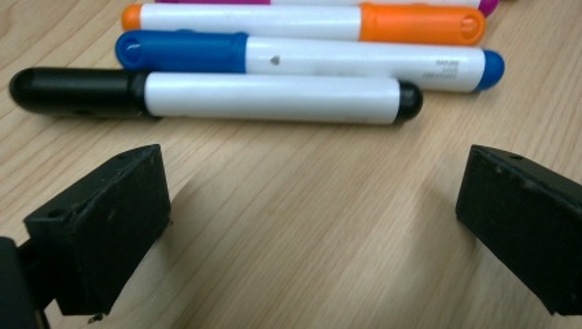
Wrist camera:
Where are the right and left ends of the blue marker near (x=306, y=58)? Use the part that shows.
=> (x=503, y=71) and (x=115, y=46)
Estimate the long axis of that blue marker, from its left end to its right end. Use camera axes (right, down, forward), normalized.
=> [1.00, 0.05, 0.04]
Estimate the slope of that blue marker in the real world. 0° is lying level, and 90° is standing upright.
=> 3°
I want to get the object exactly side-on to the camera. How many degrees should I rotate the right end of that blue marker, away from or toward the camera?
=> Turn it toward the camera by 5°
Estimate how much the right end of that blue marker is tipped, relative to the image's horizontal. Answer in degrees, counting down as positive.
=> 4
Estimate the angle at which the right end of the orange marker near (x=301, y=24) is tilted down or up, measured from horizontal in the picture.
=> Down by 2°
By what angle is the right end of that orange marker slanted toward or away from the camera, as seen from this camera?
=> Away by 2°
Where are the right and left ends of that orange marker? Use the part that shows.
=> (x=484, y=31) and (x=121, y=19)
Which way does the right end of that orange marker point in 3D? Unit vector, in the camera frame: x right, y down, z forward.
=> [1.00, 0.03, 0.01]
